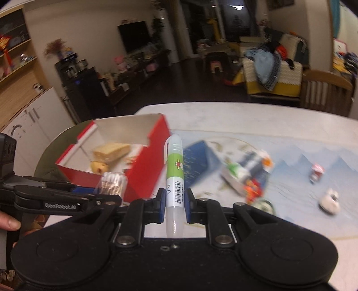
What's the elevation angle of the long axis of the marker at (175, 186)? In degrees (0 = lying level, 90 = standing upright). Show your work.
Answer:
Ends: upper (175, 134); lower (175, 237)
Axis, lower to upper (right, down, forward): x=-0.02, y=-0.64, z=0.76
Up: x=-0.21, y=-0.74, z=-0.64
Result: 1 degree
